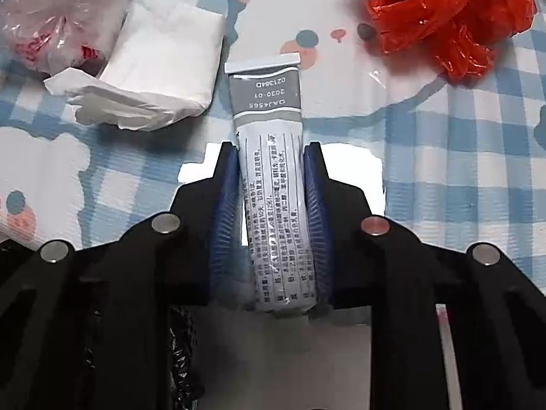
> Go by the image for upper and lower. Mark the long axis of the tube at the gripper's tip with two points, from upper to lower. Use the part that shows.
(258, 57) and (290, 313)
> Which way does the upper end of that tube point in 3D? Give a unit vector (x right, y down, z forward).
x=-0.12, y=-0.99, z=0.11
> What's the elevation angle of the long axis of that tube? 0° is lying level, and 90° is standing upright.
2 degrees.
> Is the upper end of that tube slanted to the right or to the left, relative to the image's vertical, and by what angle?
7 degrees left.
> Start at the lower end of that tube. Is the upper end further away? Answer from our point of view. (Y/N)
Y
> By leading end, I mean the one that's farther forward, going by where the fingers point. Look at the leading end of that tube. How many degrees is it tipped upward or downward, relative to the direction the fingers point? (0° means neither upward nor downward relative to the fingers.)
47 degrees up.
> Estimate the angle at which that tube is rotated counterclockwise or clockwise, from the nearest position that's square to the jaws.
9 degrees CCW.
